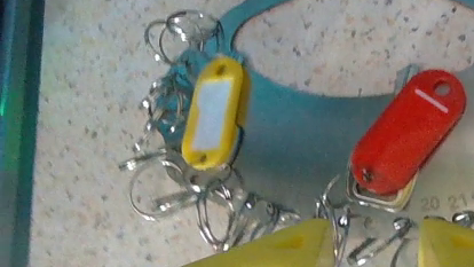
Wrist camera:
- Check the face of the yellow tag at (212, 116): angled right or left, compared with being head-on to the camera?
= left
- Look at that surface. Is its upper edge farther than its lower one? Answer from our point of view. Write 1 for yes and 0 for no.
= 1
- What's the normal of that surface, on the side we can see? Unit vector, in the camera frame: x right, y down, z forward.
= [-0.50, -0.33, -0.80]
